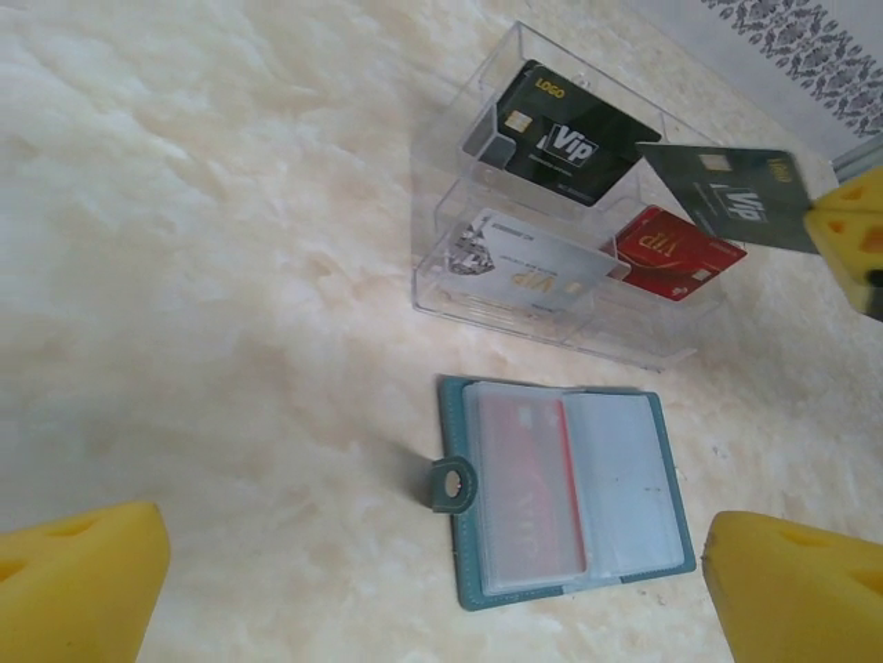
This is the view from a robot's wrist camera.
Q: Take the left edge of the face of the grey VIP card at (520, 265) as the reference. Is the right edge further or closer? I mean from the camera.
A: Further.
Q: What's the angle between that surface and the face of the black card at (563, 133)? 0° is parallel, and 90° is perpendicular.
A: 2°.
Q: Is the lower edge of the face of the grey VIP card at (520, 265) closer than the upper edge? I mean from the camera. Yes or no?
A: No.
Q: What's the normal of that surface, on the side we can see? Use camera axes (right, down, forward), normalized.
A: x=0.16, y=0.80, z=-0.58
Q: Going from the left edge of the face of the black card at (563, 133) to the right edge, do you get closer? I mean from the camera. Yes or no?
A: No.
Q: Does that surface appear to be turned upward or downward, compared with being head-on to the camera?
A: Down.
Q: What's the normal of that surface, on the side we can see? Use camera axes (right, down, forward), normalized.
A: x=0.13, y=0.81, z=-0.58
